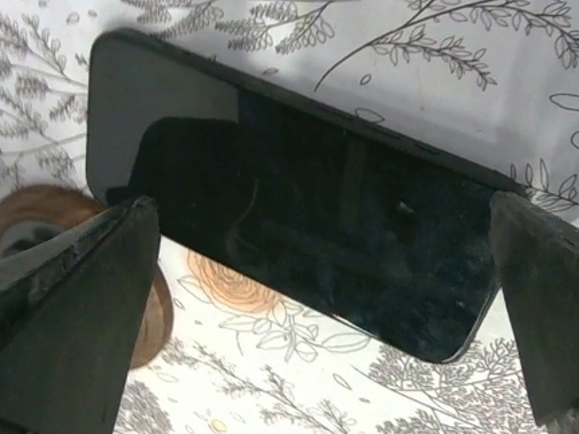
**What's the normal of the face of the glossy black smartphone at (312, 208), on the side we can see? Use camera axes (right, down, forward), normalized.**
x=-0.41, y=0.48, z=-0.78

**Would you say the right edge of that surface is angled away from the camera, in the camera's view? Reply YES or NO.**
NO

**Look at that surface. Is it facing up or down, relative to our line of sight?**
Down

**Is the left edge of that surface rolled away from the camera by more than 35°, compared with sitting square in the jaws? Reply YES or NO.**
NO

